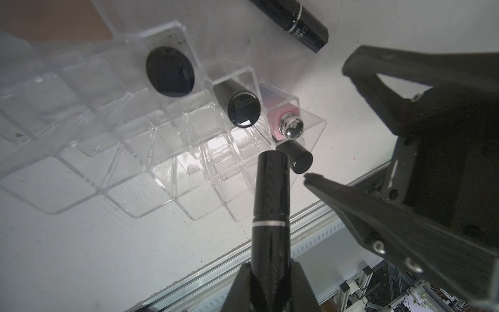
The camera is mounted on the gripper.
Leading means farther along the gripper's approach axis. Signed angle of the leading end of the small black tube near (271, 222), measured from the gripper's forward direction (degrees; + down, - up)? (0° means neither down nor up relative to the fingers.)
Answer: -39
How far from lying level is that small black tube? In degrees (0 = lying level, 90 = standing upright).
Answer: 49°
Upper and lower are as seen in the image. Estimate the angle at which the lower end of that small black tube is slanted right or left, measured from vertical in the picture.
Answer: 2° left
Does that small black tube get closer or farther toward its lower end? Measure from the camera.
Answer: closer
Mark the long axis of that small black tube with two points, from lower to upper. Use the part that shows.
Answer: (269, 311) and (274, 150)
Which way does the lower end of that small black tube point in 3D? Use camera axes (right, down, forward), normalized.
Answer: [-0.09, 0.89, -0.45]
